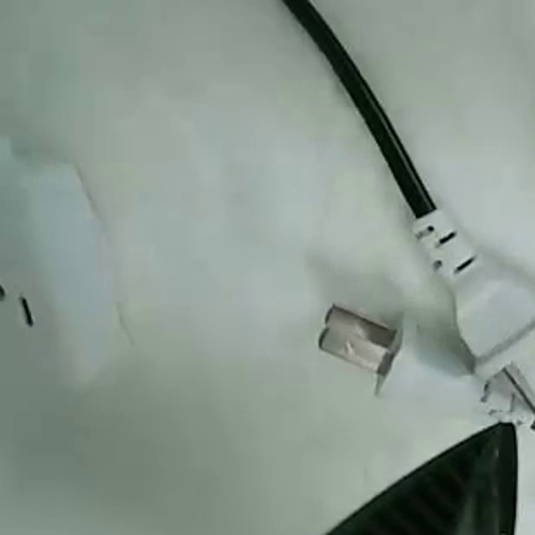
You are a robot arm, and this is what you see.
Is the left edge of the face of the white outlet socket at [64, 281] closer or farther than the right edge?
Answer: farther
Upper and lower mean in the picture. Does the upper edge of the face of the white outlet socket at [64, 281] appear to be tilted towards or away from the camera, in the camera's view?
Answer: towards the camera
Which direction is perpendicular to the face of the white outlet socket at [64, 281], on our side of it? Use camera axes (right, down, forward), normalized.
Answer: [-0.38, 0.29, -0.88]
